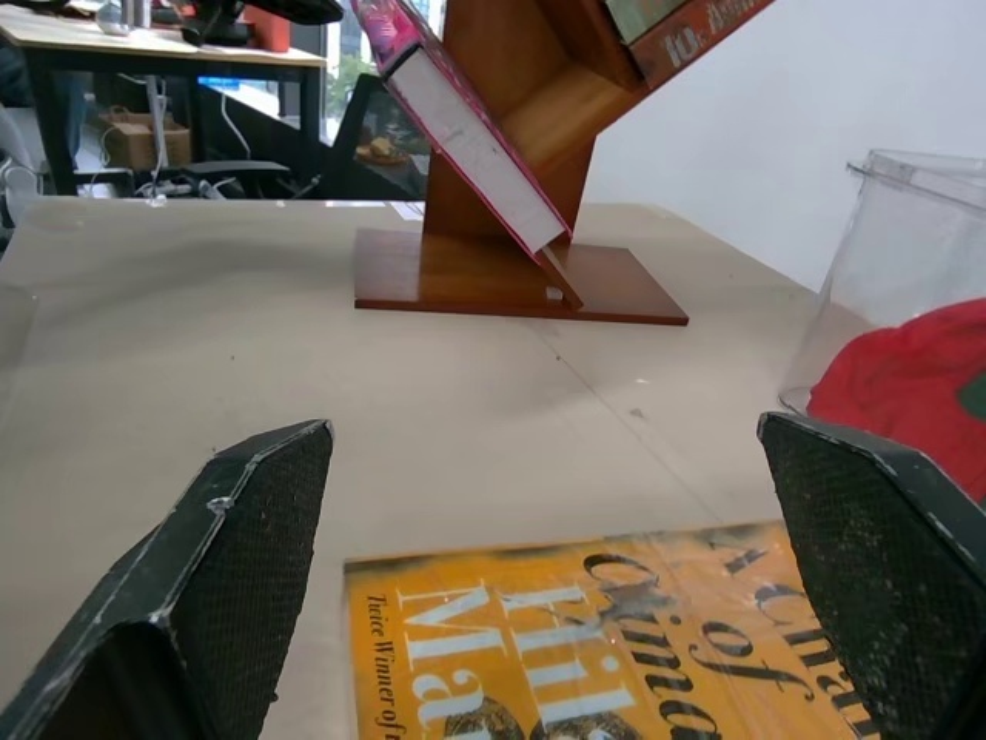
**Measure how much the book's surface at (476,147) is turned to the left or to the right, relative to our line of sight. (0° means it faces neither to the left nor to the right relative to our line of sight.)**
19 deg to the right.

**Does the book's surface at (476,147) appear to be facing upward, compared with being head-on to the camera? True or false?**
False.

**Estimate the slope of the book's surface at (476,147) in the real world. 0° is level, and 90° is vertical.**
85 deg.

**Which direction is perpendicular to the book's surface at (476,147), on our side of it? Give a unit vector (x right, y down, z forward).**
x=0.33, y=0.57, z=-0.75

